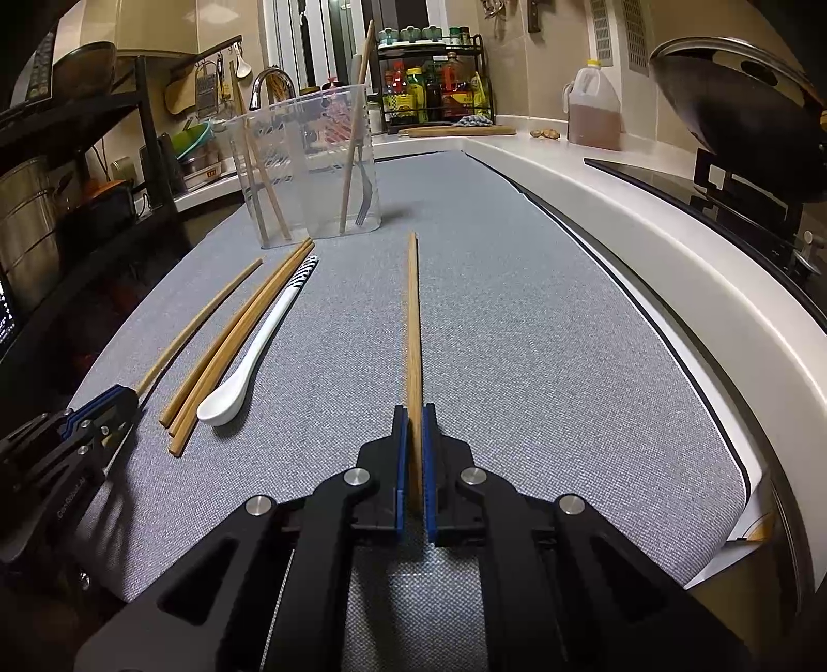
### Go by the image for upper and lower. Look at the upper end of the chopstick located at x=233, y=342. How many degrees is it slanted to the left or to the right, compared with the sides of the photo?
34 deg to the right

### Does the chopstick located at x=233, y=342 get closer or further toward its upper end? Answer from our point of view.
Further

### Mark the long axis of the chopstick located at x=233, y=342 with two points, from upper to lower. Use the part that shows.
x=312, y=240 and x=168, y=452

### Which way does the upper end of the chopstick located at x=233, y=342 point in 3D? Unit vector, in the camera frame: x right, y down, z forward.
[0.08, -0.64, 0.77]

